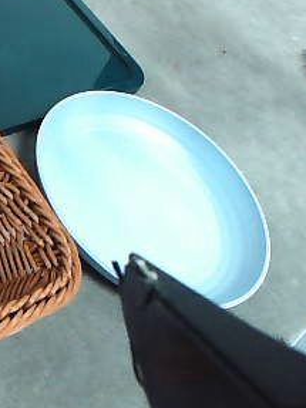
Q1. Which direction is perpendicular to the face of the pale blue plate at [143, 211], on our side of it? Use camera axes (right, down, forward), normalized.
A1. [0.54, -0.55, -0.64]

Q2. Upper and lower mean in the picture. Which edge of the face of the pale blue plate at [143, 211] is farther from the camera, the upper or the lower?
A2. The upper edge

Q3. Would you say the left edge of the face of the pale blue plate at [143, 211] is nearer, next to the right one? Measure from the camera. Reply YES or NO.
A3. YES

